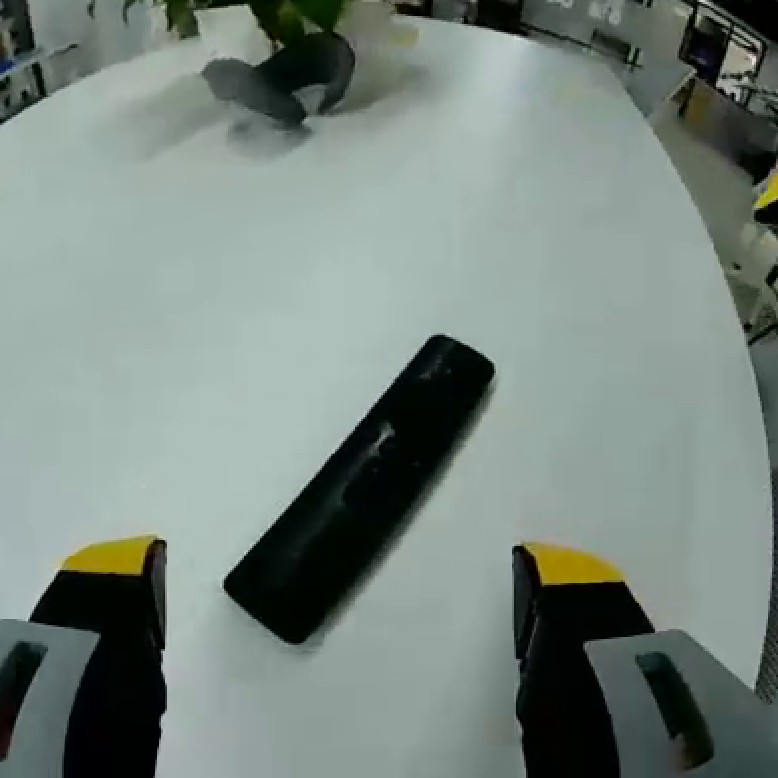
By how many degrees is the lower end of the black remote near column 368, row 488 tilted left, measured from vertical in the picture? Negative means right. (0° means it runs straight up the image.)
39
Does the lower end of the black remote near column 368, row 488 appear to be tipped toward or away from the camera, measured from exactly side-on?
Toward.
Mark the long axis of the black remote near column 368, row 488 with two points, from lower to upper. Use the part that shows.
column 255, row 618 and column 471, row 348
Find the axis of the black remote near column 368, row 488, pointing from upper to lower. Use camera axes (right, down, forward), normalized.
(-0.56, 0.68, -0.47)
